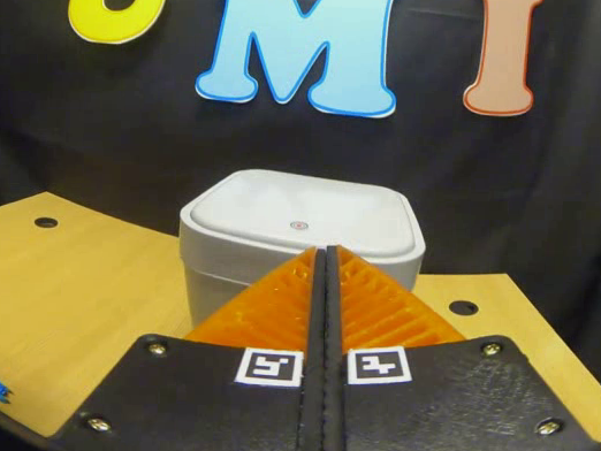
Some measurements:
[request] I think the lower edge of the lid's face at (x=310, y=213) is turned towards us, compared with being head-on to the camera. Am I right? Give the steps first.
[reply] Normal (right, down, forward): [0.11, -0.90, -0.43]
Result: Yes.
